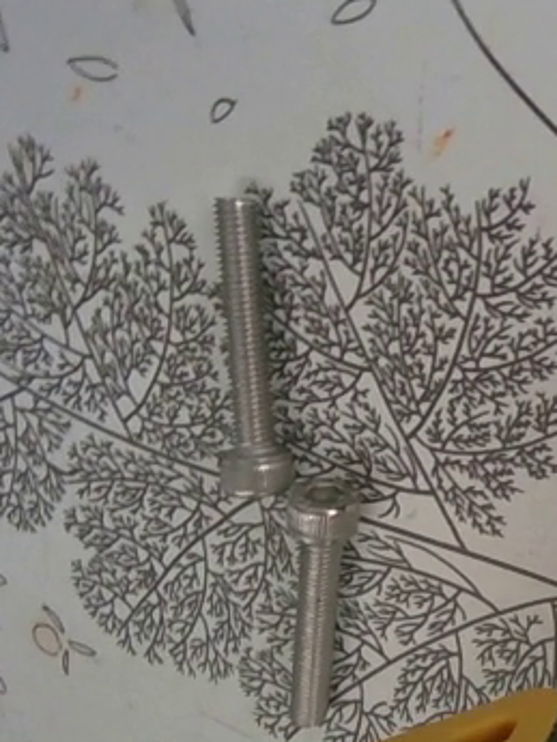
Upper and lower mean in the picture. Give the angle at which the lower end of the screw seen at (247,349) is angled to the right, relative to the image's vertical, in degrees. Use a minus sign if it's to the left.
4

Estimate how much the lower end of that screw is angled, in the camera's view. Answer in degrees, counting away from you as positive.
4

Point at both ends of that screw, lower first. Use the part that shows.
(257,495) and (236,198)

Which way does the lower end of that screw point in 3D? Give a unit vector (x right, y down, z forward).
[0.05, 0.99, 0.10]

